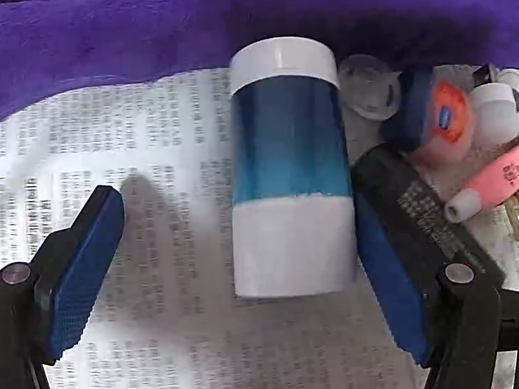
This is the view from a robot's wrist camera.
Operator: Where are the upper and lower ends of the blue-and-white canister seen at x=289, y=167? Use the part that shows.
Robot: x=275, y=38 and x=300, y=295
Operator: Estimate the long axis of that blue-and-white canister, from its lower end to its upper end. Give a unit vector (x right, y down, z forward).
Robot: [-0.08, -0.99, 0.14]
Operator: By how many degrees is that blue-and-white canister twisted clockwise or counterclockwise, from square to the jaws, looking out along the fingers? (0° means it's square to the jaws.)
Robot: 4° CCW.
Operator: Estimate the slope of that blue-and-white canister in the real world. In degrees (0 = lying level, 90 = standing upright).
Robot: 1°.
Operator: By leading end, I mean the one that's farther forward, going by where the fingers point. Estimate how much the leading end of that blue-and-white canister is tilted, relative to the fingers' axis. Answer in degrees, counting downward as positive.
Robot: -51
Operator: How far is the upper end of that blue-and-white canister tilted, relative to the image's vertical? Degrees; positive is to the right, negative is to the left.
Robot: -6
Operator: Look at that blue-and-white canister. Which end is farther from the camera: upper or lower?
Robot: Upper.
